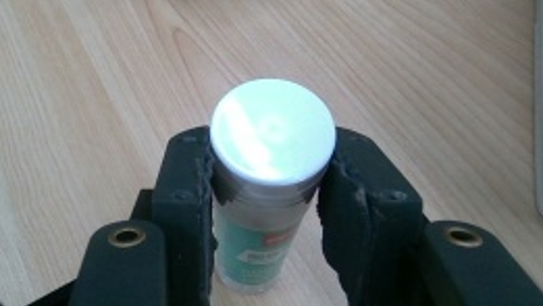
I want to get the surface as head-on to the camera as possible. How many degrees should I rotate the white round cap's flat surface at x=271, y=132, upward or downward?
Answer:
turn it 32 degrees downward
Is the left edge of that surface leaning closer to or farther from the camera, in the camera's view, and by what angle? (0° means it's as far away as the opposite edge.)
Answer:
5 degrees closer to the camera
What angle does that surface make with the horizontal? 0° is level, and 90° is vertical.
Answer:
1 degree
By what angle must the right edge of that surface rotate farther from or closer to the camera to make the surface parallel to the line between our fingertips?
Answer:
turn it 1 degree farther from the camera
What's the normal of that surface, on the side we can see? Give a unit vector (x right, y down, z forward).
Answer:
[0.07, -0.49, -0.87]
